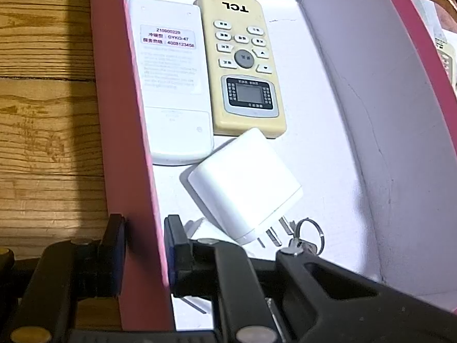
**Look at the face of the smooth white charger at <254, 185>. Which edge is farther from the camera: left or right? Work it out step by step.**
Normal (right, down, forward): (0.32, -0.27, -0.91)
Result: The right edge.

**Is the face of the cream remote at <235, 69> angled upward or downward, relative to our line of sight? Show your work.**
Normal (right, down, forward): (0.41, -0.29, -0.87)
Result: Upward.

